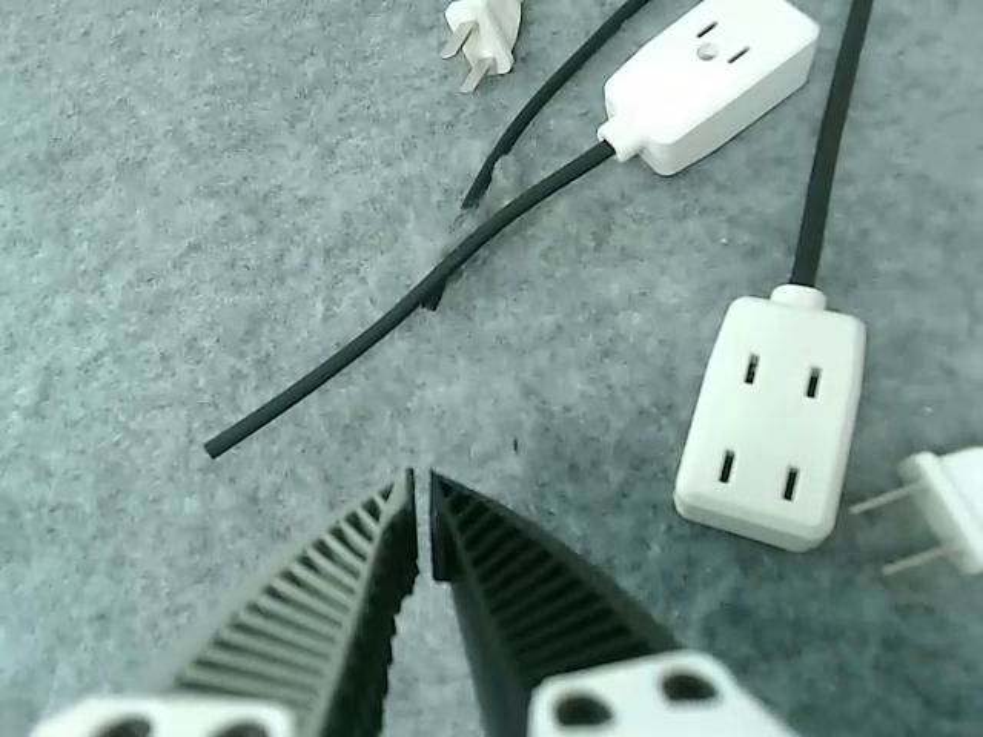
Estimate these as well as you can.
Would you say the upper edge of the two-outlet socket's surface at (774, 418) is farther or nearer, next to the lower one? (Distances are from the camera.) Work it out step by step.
Normal (right, down, forward): [-0.24, -0.38, -0.89]
Result: Farther.

